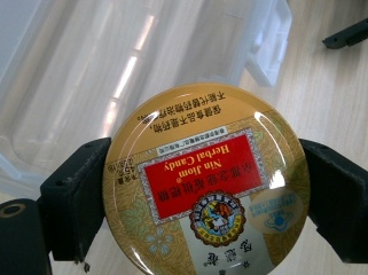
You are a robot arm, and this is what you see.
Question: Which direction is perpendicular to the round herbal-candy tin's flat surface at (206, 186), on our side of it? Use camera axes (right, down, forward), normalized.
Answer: [0.05, -0.07, -1.00]

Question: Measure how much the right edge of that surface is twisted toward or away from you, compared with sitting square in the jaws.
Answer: 2 degrees away from me

